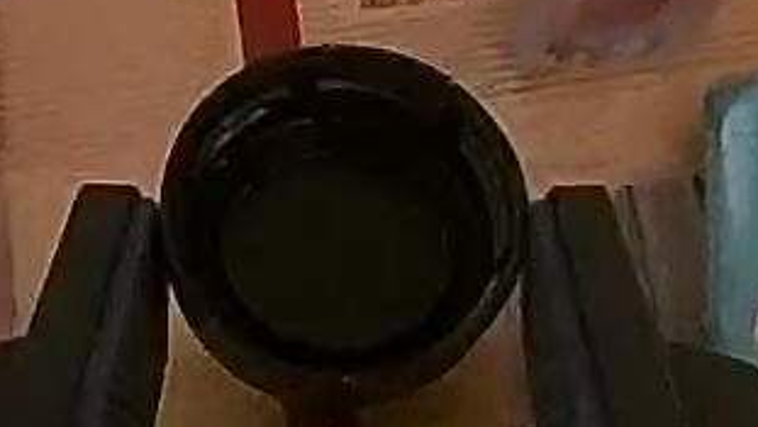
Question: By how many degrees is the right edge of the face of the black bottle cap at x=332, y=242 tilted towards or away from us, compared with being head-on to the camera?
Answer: 2 degrees towards

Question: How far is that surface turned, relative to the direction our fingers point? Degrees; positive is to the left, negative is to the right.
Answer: 2

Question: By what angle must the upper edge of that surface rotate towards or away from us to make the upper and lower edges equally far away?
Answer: turn it 3 degrees towards us

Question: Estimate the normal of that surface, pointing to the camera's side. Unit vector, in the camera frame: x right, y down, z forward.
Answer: [0.00, -0.07, -1.00]

